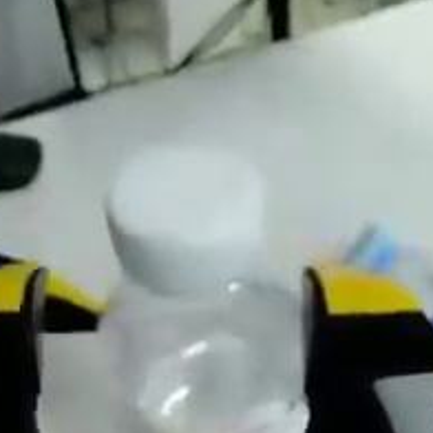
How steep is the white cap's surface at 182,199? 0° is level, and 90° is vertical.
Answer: 5 degrees
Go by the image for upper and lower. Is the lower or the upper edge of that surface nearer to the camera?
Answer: lower
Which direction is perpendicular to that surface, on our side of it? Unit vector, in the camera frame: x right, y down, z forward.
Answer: [-0.03, -0.64, -0.77]
